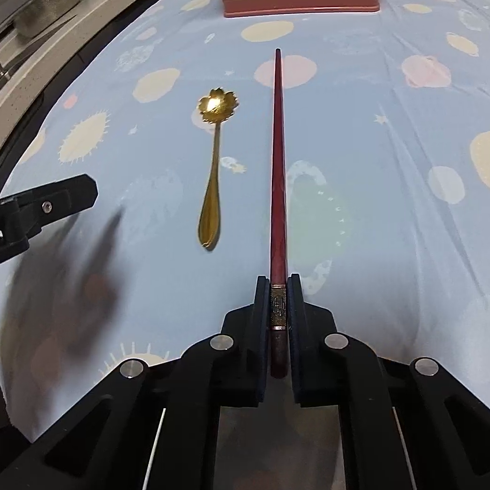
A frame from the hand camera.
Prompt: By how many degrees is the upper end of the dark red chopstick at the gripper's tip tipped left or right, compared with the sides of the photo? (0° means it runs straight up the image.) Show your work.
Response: Ends: upper (x=278, y=49); lower (x=279, y=377)
Result: 0 degrees

